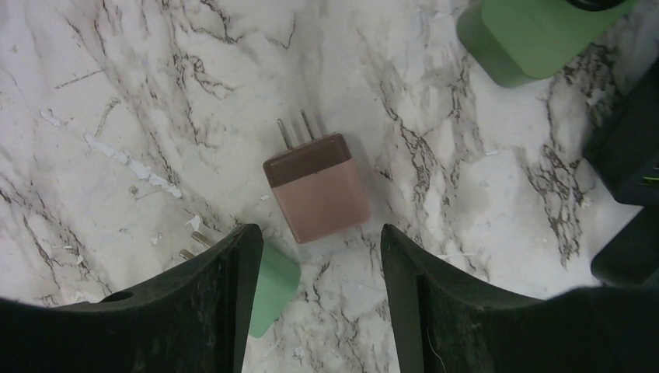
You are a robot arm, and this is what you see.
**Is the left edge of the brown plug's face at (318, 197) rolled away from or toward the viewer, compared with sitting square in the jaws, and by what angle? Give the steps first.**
Normal (right, down, forward): [-0.01, 0.29, -0.96]
Line between the fingertips: [1.00, -0.01, -0.01]
Result: 0 degrees.

